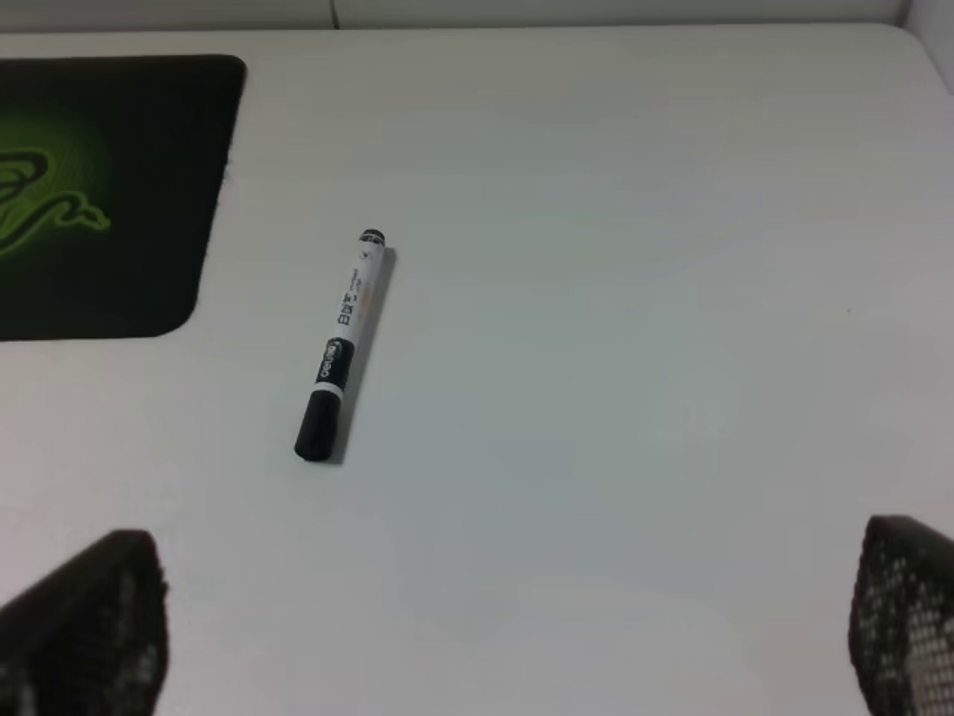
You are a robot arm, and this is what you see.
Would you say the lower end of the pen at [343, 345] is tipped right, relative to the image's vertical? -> no
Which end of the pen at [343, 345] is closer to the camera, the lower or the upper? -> the lower end
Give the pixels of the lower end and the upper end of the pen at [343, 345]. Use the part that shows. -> [307, 460] and [377, 230]
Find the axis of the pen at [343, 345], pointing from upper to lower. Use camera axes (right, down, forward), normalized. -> (-0.15, 0.79, -0.60)
